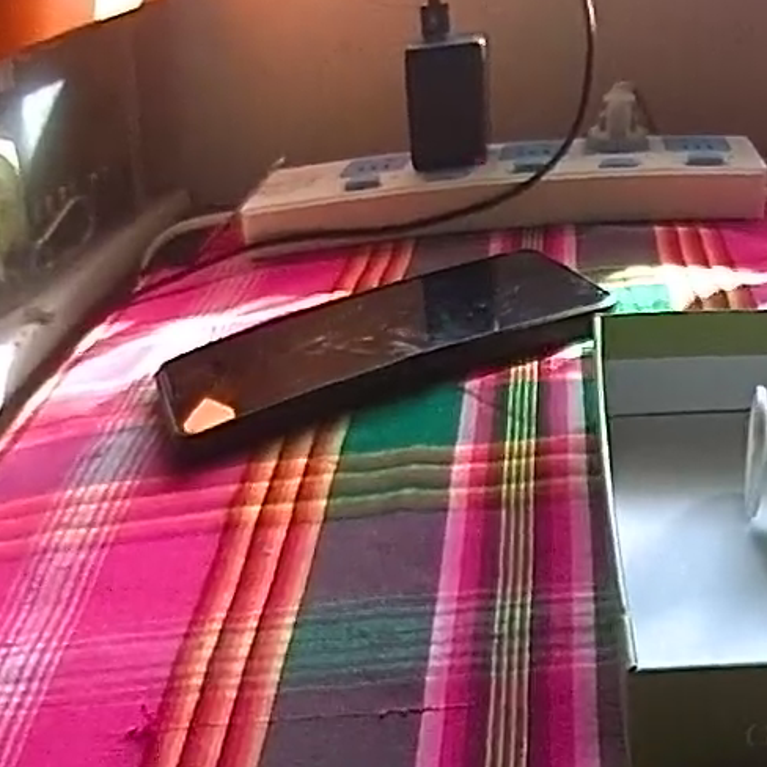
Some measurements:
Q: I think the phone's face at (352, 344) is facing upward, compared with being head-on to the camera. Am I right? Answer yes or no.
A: yes
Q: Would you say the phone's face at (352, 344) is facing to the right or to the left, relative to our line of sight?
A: left
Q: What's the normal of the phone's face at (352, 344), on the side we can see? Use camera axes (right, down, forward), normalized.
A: [-0.17, -0.88, -0.44]
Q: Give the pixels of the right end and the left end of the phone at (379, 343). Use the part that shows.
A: (603, 284) and (161, 420)
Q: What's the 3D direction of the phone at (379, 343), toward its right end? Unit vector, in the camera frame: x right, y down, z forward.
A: [0.94, -0.28, 0.22]
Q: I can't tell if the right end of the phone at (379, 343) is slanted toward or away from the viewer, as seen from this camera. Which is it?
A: away
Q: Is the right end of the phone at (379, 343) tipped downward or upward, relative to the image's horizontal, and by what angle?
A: up by 17°
